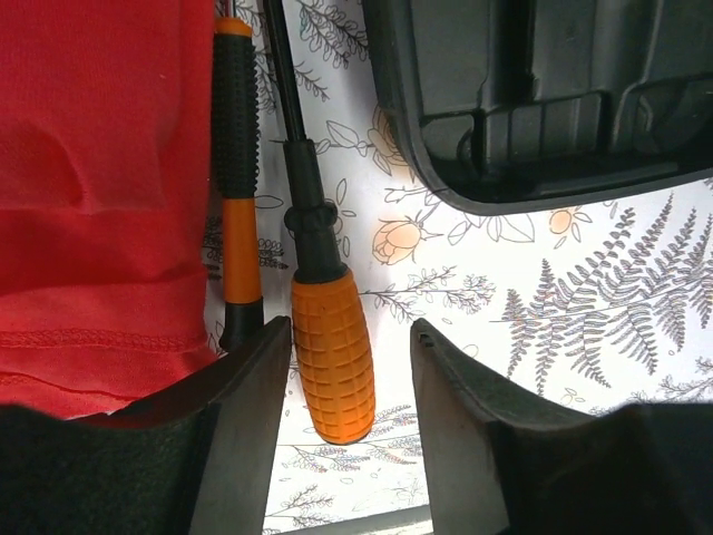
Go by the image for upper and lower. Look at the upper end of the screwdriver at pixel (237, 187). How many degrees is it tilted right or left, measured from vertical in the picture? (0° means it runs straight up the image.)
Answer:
2° left
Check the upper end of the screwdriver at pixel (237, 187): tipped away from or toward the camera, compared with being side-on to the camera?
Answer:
Toward the camera
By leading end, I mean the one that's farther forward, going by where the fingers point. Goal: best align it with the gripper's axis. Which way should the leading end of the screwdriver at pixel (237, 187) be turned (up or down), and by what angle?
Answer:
Turn it 58° down
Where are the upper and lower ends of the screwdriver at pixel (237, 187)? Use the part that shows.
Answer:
(231, 1) and (244, 350)
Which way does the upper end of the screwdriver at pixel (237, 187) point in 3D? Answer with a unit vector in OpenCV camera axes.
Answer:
x=0.04, y=-0.95, z=-0.30
